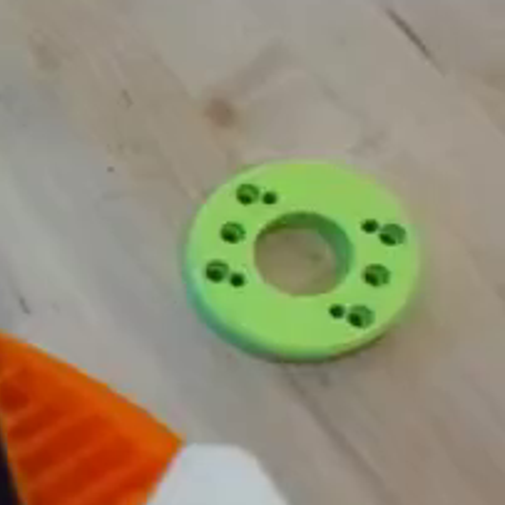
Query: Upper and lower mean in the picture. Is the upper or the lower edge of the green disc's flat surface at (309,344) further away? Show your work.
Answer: Normal (right, down, forward): x=0.20, y=-0.30, z=-0.93
Result: Upper
